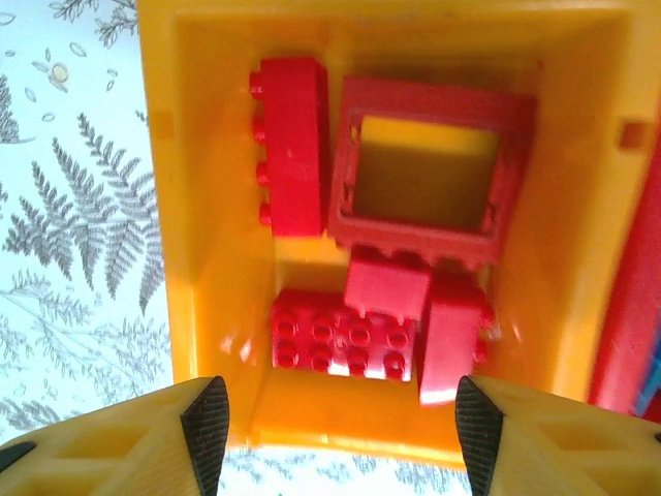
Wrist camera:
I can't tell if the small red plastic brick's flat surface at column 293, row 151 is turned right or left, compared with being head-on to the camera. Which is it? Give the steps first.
Normal (right, down, forward): (-0.16, 0.31, -0.94)
Result: left
